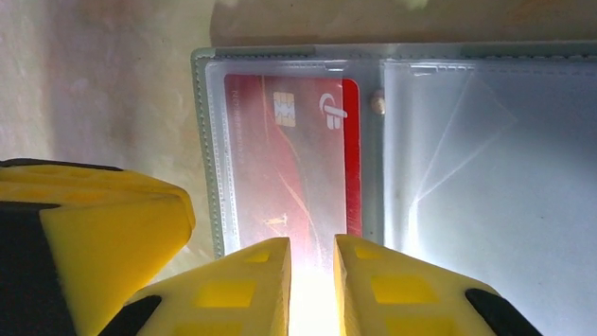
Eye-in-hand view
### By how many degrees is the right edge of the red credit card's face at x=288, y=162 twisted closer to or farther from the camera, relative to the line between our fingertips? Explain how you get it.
Normal (right, down, forward): x=-0.62, y=0.32, z=-0.72
Line between the fingertips: x=1.00, y=-0.02, z=-0.04
Result: 37 degrees closer

